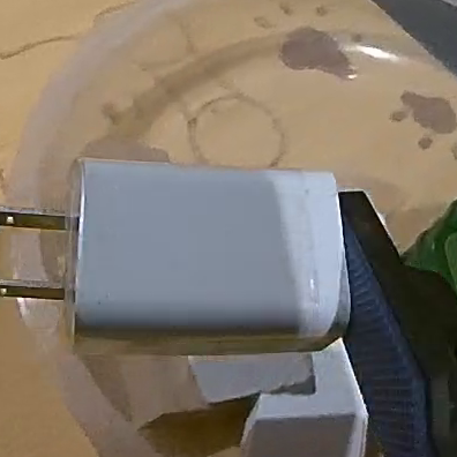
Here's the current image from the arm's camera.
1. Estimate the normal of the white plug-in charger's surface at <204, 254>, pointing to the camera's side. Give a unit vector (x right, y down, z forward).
x=0.16, y=-0.37, z=-0.91
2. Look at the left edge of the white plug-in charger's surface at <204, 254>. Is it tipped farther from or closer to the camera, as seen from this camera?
Closer.
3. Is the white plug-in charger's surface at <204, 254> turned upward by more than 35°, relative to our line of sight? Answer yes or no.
No.
